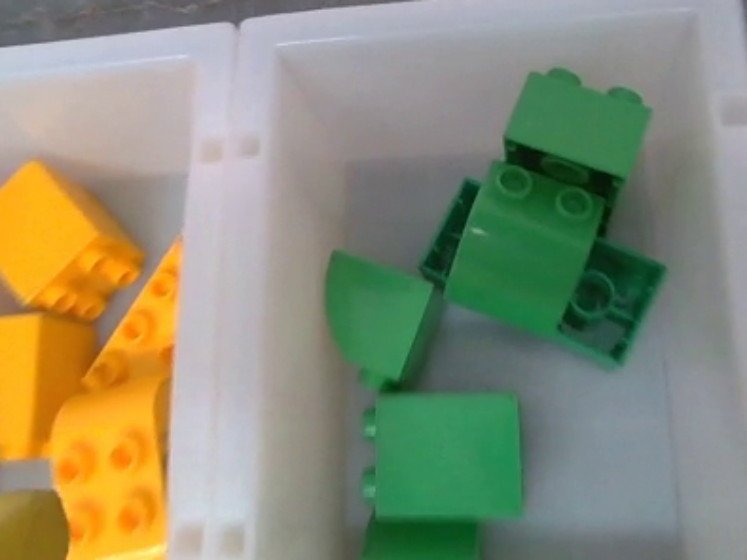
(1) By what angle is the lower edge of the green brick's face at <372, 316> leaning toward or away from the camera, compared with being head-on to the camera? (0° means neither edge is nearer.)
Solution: toward by 9 deg
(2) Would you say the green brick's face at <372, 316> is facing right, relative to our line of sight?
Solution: no
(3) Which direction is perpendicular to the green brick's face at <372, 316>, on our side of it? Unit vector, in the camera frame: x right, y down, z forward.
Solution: x=-0.27, y=-0.20, z=-0.94
